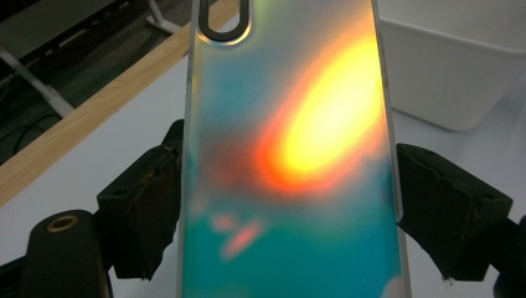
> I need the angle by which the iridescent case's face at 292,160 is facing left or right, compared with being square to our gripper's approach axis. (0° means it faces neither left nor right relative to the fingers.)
0°.
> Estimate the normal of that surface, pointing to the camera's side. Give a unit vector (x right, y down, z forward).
[0.01, -0.16, -0.99]
